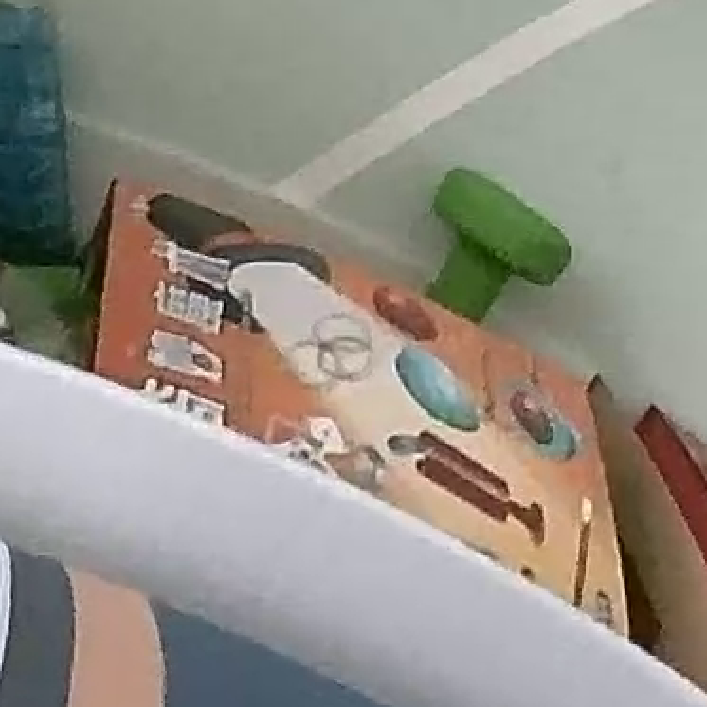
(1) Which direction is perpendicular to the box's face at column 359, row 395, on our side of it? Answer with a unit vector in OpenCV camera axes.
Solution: [0.46, -0.66, -0.59]
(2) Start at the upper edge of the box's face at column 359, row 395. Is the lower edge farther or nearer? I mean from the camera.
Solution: nearer
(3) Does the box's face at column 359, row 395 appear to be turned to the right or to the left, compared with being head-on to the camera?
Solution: right
